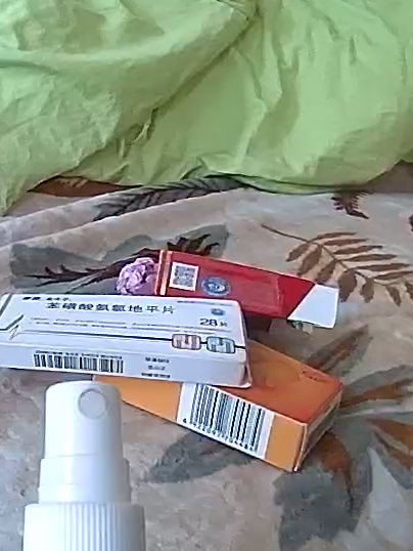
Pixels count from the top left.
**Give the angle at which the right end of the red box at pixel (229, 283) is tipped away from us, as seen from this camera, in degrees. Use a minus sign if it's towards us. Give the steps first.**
Ends: right (337, 310); left (119, 261)
Axis, left to right (right, down, forward): x=0.98, y=0.20, z=0.04
Result: 4

